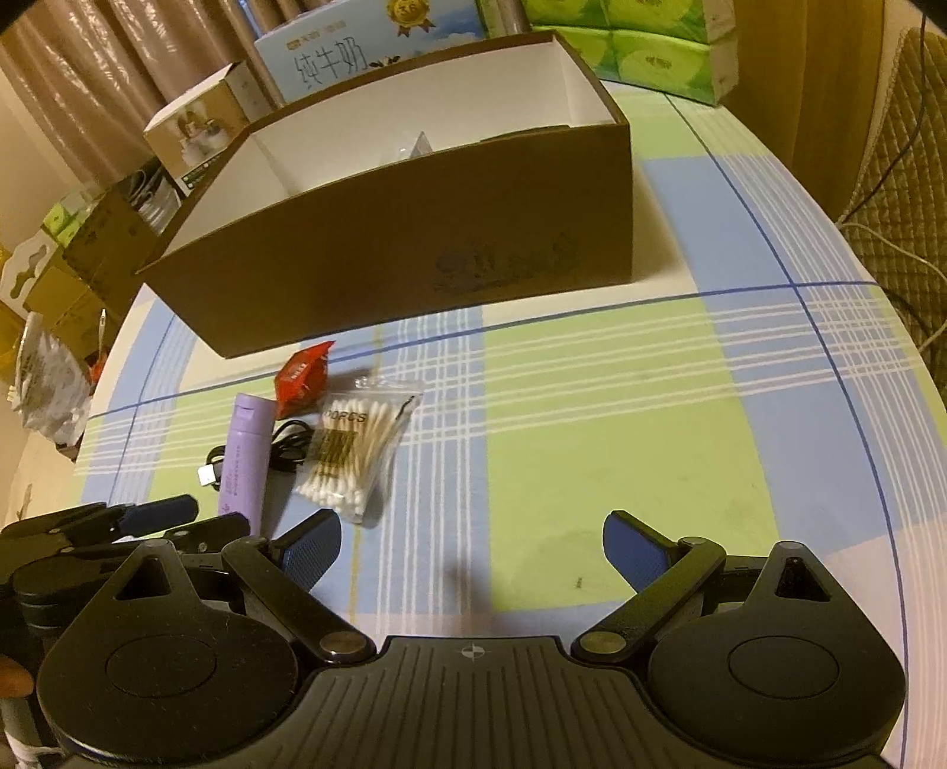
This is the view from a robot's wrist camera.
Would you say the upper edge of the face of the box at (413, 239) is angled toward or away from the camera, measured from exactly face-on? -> Toward.
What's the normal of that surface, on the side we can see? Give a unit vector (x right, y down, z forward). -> x=0.00, y=0.85, z=-0.53
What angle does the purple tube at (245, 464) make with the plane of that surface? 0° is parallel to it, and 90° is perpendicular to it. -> 64°.
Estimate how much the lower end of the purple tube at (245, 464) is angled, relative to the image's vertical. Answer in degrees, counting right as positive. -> -8
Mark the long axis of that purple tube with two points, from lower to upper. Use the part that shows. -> (237, 532) and (257, 396)
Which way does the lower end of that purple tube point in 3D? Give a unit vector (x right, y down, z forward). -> x=-0.17, y=0.98, z=-0.14
